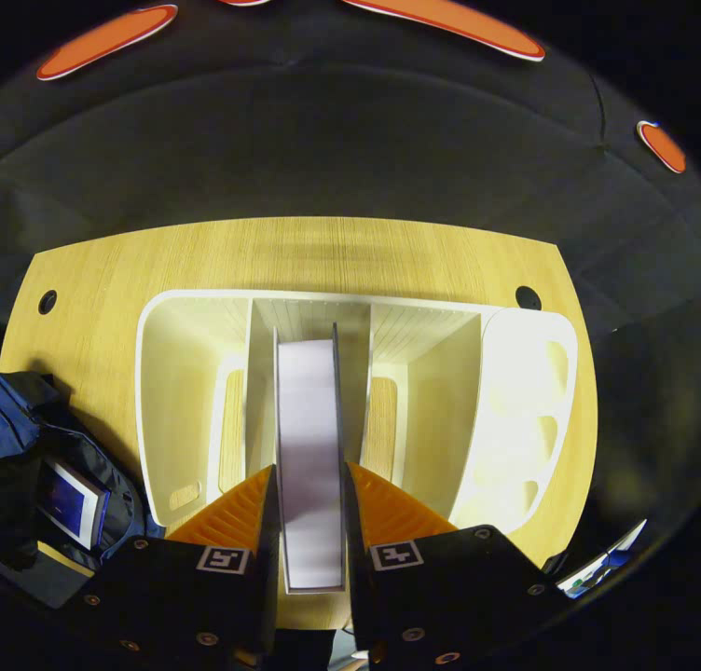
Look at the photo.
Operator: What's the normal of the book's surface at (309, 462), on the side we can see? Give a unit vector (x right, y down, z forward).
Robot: (0.11, -0.40, -0.91)
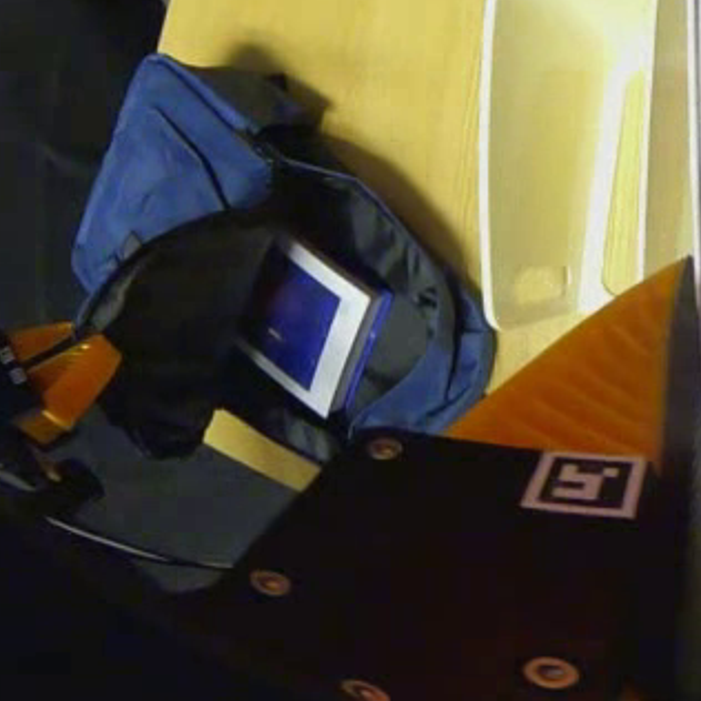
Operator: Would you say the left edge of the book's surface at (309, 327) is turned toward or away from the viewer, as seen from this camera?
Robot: away
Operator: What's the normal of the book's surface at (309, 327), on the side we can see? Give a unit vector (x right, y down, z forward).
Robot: (-0.59, 0.32, -0.74)
